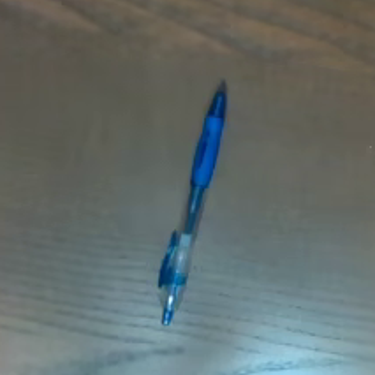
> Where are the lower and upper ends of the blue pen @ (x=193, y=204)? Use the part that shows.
(x=161, y=324) and (x=226, y=83)
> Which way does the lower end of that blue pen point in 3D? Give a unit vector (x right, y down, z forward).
(-0.26, 0.95, 0.17)
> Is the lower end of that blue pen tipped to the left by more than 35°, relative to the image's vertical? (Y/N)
N
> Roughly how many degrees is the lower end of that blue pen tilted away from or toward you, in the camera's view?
Away from me by 12°.
